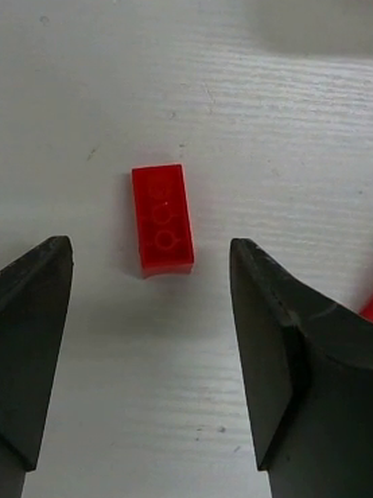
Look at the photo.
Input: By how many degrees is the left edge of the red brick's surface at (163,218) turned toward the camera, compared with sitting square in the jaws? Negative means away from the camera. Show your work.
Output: Normal (right, down, forward): [0.02, -0.17, -0.99]
Line between the fingertips: [1.00, -0.01, 0.01]
Result: 0
